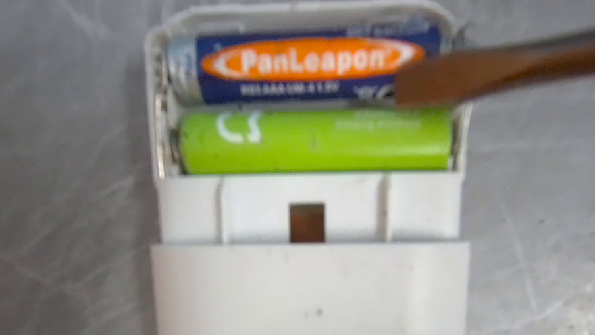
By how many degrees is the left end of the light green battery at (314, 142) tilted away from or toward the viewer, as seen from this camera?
away from the viewer by 3°
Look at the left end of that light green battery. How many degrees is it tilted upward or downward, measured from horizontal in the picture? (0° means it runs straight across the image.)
downward by 2°
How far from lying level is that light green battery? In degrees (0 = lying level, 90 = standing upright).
1°
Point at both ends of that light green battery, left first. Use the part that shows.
(175, 145) and (453, 138)
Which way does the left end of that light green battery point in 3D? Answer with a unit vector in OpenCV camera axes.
x=-1.00, y=0.03, z=0.09
